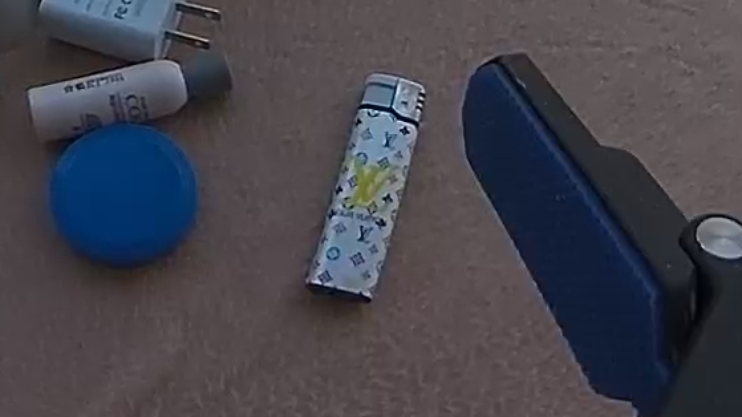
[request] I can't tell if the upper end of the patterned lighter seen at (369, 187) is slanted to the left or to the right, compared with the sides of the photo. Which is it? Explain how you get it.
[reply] Ends: upper (396, 76); lower (338, 297)
Result: To the right
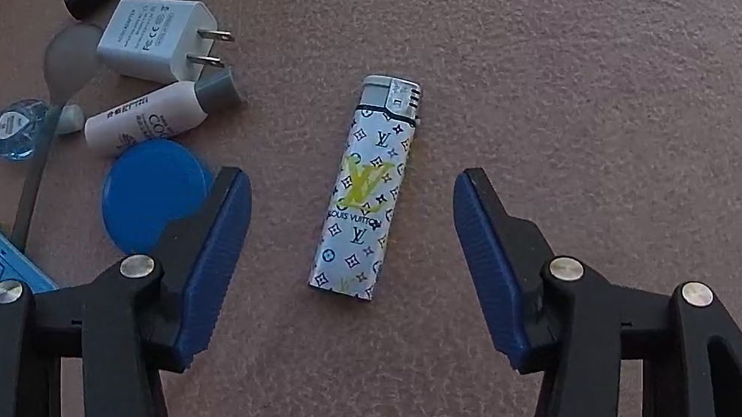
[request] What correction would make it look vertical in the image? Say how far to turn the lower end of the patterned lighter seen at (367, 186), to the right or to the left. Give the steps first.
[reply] Ends: lower (337, 295); upper (396, 76)
Result: Turn it 15 deg to the right
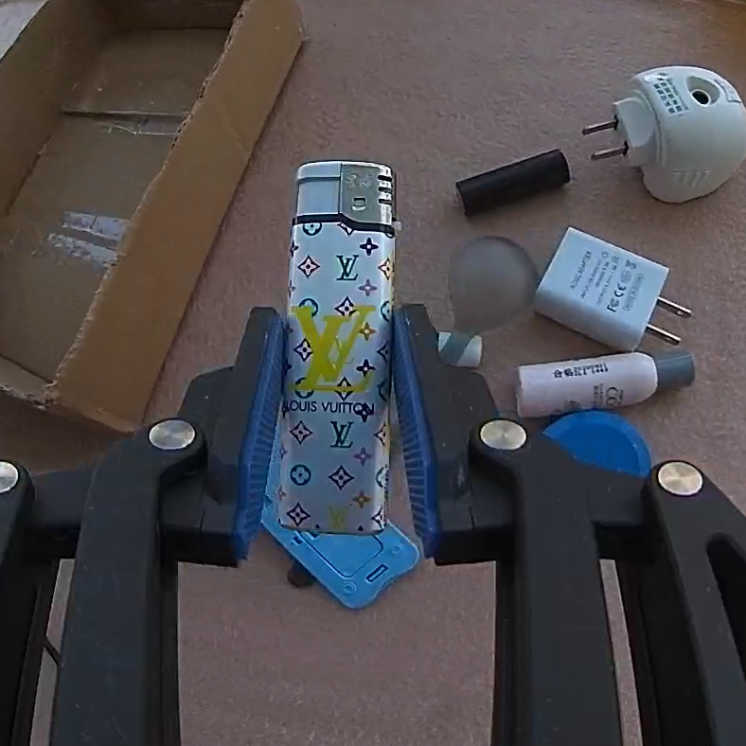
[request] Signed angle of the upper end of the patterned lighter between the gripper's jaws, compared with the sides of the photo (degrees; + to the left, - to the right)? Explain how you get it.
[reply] Ends: upper (347, 161); lower (330, 533)
Result: -3
